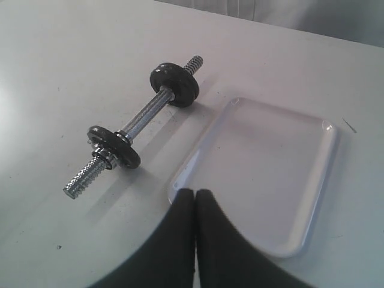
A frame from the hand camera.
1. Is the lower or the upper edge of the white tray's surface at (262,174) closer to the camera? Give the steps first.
Normal (right, down, forward): x=-0.07, y=-0.65, z=-0.76
Result: Lower.
